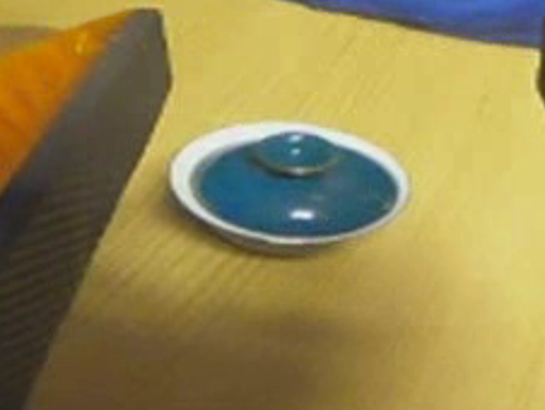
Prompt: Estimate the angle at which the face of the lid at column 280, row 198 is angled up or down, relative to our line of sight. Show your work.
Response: Normal (right, down, forward): [-0.03, -0.52, -0.85]
Result: up by 32°

